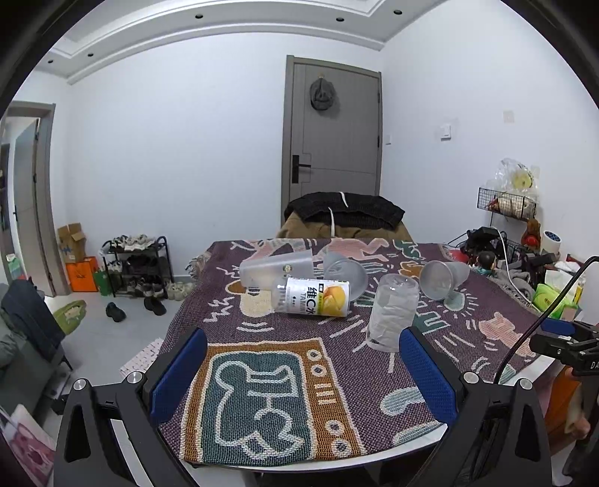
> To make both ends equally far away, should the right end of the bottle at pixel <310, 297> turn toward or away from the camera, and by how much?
Turn it 3° away from the camera
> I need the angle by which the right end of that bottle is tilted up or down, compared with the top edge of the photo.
4° down
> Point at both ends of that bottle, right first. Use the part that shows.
<349, 300> and <270, 294>
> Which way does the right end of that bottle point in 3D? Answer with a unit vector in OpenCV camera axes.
x=0.99, y=0.06, z=-0.11
